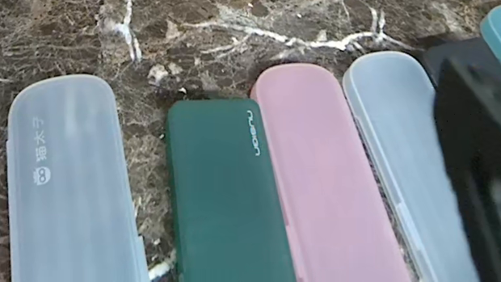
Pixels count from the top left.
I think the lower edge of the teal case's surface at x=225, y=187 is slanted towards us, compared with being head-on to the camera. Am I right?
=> Yes
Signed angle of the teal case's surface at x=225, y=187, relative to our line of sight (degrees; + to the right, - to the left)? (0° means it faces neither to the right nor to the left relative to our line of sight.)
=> 18
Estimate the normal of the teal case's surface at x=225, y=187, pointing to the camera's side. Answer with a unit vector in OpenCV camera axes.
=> [0.33, -0.31, -0.89]
